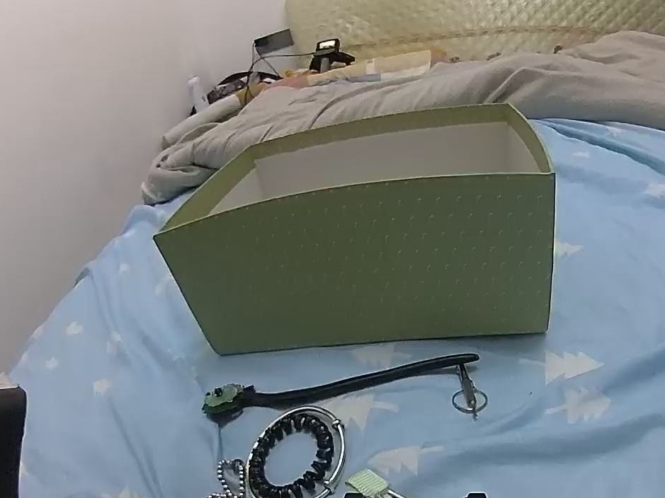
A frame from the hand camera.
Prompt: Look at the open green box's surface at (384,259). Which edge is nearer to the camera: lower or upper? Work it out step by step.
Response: Normal (right, down, forward): [-0.23, 0.48, -0.85]
Result: upper

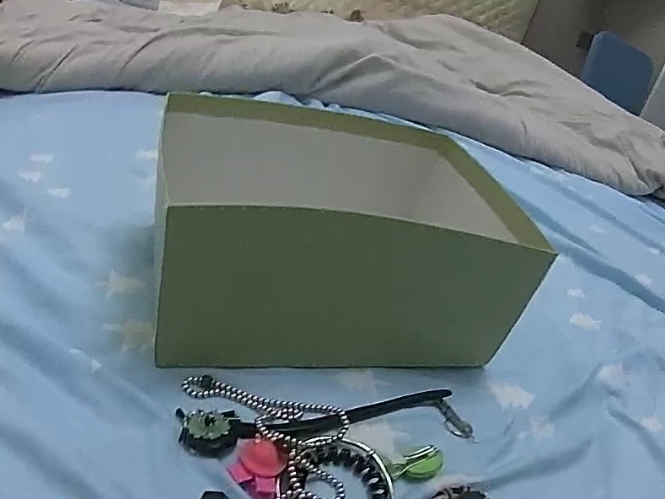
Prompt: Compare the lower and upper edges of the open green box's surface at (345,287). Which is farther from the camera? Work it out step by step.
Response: Normal (right, down, forward): [0.26, 0.54, -0.80]
Result: lower

